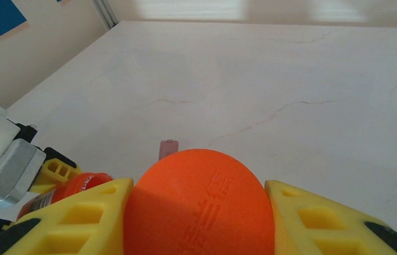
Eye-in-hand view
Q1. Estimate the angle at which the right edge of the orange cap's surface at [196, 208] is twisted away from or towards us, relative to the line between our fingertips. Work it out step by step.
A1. Normal (right, down, forward): (0.04, -0.44, -0.90)
Line between the fingertips: (1.00, 0.01, 0.00)
Result: Away by 2°

